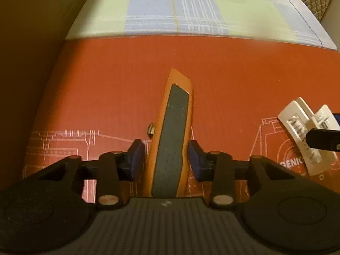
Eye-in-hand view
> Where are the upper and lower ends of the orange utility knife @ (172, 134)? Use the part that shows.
(179, 69) and (163, 199)
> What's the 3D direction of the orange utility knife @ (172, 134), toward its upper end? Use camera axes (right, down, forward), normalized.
x=0.12, y=-0.86, z=0.50
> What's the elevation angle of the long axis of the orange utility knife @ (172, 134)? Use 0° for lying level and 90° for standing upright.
8 degrees
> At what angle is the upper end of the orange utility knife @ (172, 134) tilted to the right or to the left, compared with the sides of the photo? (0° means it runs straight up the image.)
right by 7 degrees
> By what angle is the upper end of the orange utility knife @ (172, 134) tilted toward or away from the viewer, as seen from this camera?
away by 32 degrees
